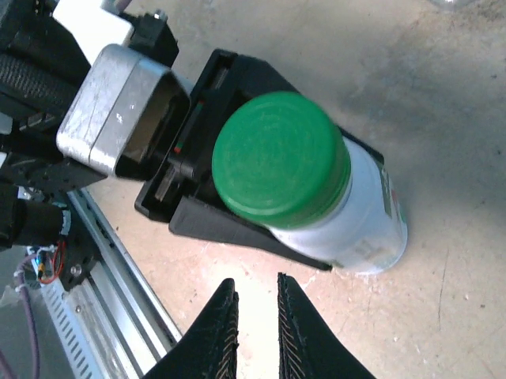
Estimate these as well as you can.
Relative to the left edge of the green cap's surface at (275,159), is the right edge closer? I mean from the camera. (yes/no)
yes

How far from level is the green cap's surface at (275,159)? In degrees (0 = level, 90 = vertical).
10 degrees

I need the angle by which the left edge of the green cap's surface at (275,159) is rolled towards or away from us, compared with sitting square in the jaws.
18 degrees away from us

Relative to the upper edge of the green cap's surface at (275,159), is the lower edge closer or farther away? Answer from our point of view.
closer

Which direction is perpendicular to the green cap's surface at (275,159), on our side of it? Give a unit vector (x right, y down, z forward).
x=-0.33, y=-0.15, z=-0.93

